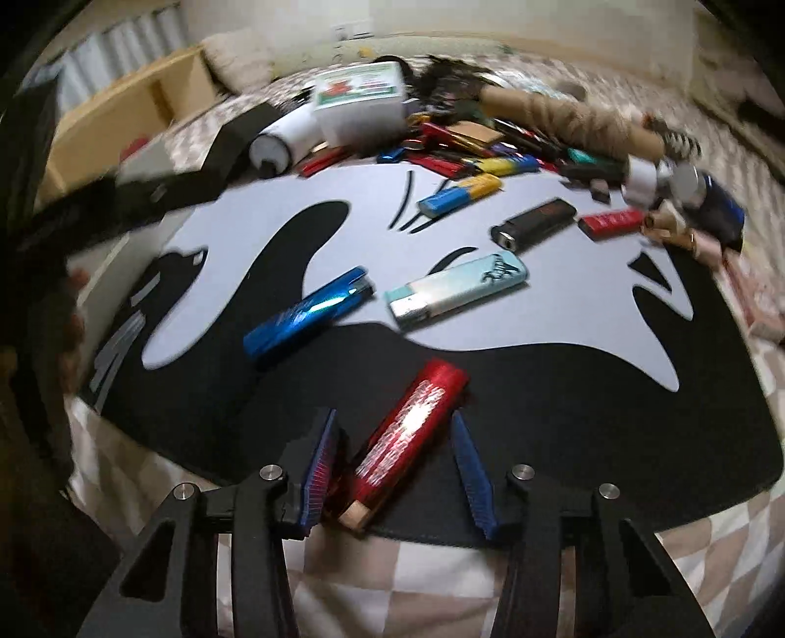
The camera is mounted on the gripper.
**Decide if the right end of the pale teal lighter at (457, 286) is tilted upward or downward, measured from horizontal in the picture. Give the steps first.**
Ends: right (524, 261); left (389, 313)
Result: up

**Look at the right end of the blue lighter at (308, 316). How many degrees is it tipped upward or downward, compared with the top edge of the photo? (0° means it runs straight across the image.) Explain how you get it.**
Ends: right (371, 279); left (246, 355)
Result: 31° up

